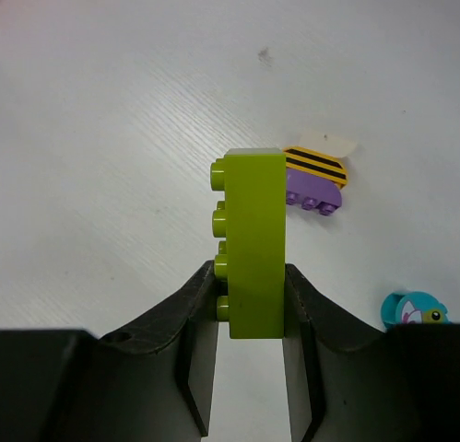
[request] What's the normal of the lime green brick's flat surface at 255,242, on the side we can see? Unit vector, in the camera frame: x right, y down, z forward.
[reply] (-0.09, 0.23, -0.97)
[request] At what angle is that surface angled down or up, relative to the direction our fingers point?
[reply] 36° up
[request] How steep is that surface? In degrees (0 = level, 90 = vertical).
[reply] 23°
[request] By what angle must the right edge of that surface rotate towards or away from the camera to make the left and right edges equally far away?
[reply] turn it 1° away from the camera
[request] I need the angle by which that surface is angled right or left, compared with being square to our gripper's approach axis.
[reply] 2° left
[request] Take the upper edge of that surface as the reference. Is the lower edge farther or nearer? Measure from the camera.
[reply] farther
